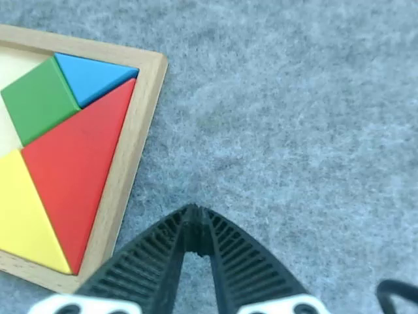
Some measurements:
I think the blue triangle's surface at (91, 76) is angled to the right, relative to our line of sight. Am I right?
no
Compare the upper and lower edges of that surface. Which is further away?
upper
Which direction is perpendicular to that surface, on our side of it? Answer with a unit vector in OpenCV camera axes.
x=-0.17, y=-0.18, z=-0.97
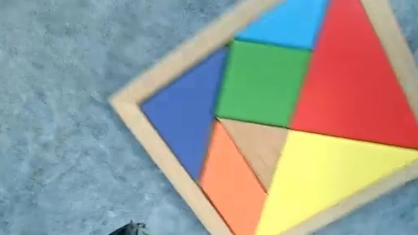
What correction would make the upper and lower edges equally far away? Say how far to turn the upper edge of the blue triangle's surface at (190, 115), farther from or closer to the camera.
turn it 14 deg farther from the camera
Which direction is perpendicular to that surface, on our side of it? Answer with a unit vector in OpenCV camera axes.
x=0.04, y=0.25, z=-0.97
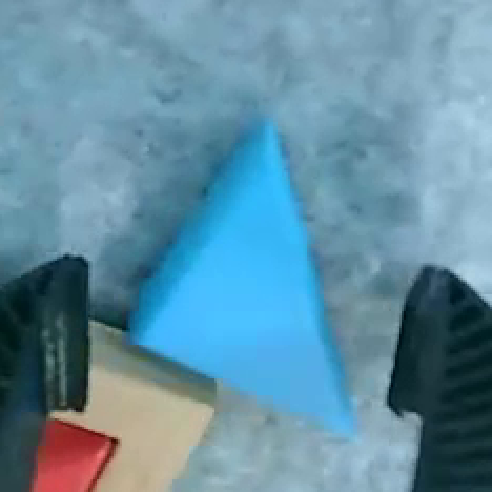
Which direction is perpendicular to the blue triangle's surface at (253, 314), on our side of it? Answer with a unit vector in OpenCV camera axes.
x=0.06, y=0.34, z=-0.94
